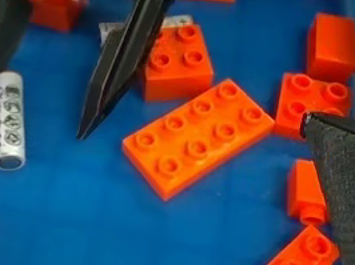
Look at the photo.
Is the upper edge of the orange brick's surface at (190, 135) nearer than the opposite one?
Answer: No.
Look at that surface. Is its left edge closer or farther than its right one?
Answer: Closer.
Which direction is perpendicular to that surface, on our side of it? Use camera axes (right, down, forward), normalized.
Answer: [0.11, -0.51, -0.85]
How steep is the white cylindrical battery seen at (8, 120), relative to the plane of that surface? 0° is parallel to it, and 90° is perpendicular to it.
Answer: 0°.
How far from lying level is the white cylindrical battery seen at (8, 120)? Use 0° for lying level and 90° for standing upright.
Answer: 3°.
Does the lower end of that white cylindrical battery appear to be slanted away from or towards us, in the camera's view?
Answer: Towards.
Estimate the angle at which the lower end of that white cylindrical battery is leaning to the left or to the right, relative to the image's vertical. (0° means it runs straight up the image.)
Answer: Right by 1°.
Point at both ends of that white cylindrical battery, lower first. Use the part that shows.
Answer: (9, 169) and (8, 71)
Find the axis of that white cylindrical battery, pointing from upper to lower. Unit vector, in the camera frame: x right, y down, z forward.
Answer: [0.19, 0.86, -0.48]
